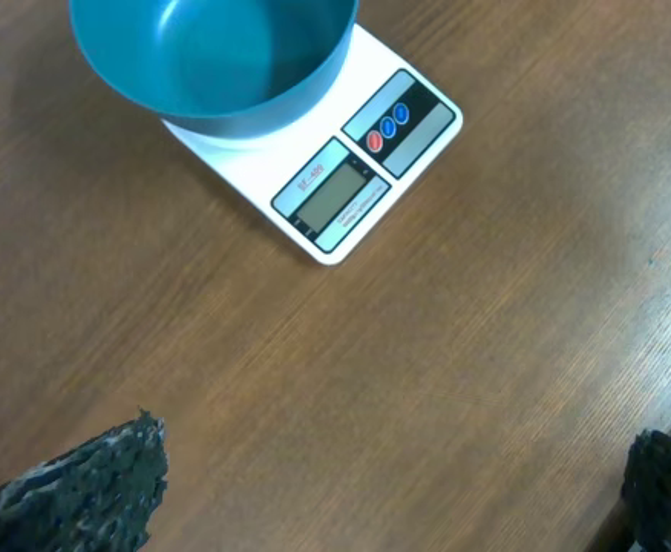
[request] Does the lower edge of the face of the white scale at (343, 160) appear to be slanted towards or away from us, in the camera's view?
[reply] Towards us
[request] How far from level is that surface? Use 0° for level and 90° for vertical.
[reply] 6°
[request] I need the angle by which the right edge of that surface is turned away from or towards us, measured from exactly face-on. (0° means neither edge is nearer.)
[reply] 2° towards us
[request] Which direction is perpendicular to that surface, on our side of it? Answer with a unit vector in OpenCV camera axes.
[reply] x=-0.05, y=-0.14, z=-0.99
